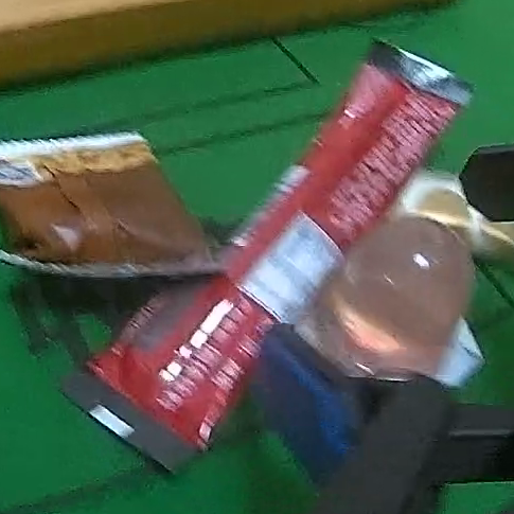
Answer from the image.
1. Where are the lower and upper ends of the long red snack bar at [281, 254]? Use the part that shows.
[111, 438] and [439, 61]
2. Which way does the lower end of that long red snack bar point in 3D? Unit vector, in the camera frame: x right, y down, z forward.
x=-0.59, y=0.65, z=-0.48
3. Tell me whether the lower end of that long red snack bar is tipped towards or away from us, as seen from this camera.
towards
